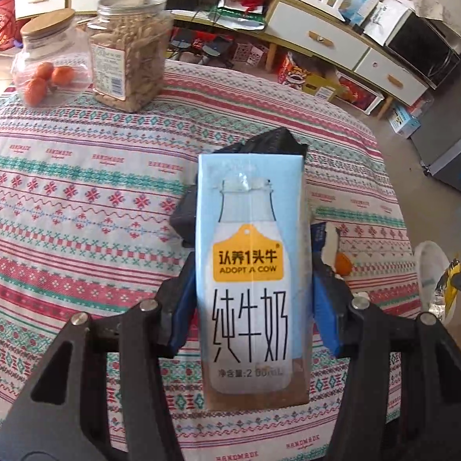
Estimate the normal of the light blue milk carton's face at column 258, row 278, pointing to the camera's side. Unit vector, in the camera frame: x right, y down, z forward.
[0.00, -0.13, -0.99]
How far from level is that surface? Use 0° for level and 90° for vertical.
22°
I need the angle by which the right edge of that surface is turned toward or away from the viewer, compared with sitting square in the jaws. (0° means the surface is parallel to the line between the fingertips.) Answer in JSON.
{"direction": "away", "degrees": 4}
